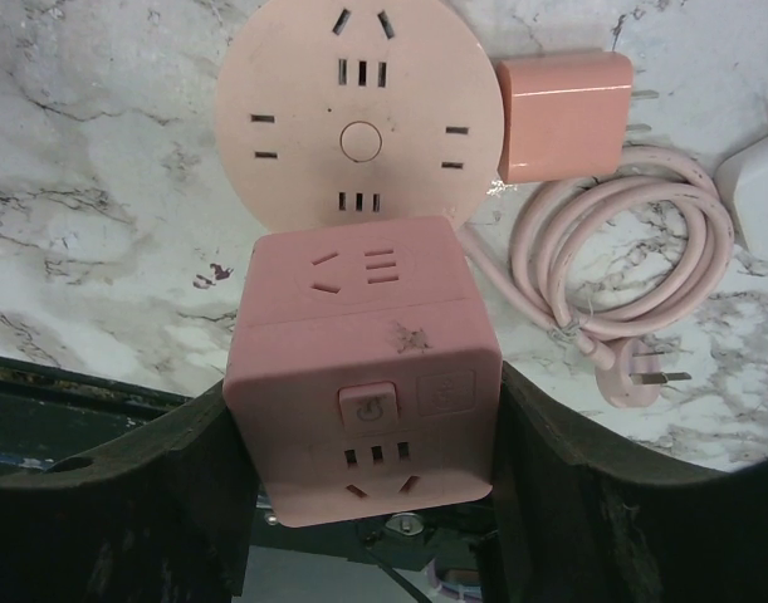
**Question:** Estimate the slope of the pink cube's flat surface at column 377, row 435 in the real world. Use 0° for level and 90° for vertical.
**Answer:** 6°

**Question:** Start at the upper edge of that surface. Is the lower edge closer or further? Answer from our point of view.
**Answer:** further

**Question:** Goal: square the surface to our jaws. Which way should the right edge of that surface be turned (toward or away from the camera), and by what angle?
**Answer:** turn it 8° toward the camera

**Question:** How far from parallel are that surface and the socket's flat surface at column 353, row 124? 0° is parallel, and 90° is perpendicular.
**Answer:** 6°

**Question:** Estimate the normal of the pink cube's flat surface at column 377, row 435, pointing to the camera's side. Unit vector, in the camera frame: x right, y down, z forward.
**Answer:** x=0.11, y=0.57, z=-0.81

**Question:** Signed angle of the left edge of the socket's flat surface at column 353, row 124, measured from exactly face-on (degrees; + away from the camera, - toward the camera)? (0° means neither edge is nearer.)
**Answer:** 3

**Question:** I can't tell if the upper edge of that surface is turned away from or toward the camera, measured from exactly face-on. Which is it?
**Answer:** toward the camera

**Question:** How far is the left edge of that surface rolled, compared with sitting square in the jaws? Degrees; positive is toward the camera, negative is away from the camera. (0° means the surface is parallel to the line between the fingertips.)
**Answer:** 2

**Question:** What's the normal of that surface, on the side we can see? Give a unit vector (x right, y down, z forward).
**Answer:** x=0.01, y=0.60, z=-0.80

